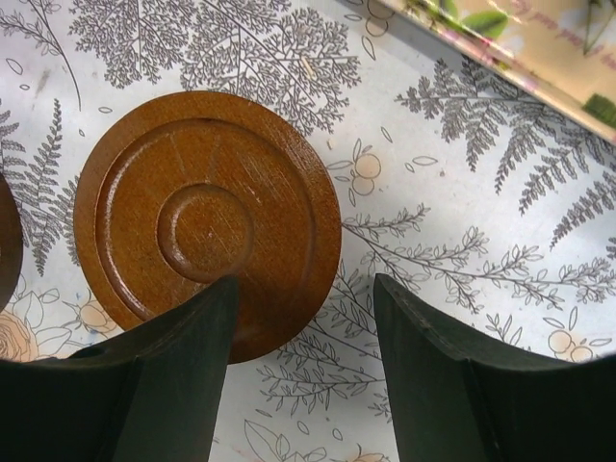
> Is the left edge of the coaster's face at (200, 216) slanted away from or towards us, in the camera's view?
away from us
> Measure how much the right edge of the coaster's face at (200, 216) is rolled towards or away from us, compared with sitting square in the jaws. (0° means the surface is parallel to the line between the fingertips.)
towards us by 4°
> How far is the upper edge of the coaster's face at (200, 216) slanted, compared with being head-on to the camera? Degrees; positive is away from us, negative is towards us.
-6
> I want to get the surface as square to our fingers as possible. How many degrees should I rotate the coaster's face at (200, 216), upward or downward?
turn it downward by 41°
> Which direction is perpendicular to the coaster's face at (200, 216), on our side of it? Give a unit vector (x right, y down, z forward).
[-0.08, 0.14, -0.99]
